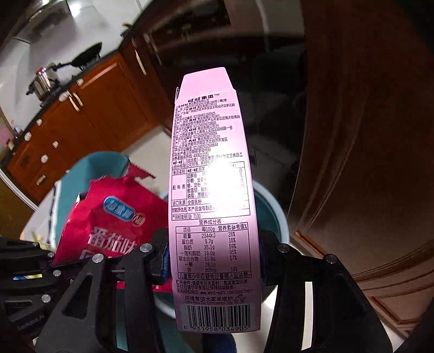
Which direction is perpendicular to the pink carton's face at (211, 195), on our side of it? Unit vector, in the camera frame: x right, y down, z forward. x=-0.17, y=-0.31, z=-0.93
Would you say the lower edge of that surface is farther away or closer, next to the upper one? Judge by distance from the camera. Closer.
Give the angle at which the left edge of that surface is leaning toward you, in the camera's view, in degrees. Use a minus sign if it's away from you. -12
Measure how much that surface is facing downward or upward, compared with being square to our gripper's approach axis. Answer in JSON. {"direction": "up", "degrees": 34}
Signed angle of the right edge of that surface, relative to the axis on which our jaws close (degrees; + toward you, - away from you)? 11
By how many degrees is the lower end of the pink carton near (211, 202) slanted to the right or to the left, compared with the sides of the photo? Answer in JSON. {"direction": "right", "degrees": 3}
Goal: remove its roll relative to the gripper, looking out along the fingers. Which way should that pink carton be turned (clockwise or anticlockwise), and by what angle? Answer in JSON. {"turn": "clockwise", "degrees": 4}
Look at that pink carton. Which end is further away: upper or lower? Upper.
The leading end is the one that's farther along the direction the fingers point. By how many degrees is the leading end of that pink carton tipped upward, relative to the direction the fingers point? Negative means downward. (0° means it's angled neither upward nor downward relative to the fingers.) 55
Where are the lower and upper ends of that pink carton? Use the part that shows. (218, 335) and (205, 67)
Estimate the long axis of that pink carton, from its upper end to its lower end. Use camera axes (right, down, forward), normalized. x=0.06, y=0.94, z=-0.33
